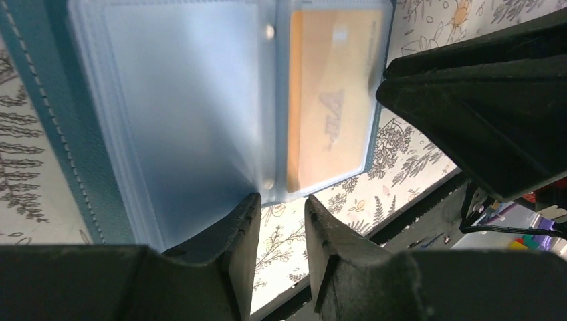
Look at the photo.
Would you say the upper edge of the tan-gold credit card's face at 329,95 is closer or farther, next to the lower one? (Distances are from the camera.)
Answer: closer
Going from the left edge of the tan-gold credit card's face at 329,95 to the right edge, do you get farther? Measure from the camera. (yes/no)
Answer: yes
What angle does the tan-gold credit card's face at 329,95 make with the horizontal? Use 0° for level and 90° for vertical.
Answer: 2 deg
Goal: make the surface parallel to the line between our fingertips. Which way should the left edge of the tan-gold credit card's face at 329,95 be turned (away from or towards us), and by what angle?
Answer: turn it 33 deg away from us
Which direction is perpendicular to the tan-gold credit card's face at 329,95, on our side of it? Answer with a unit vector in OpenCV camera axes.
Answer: (0.54, 0.38, -0.75)
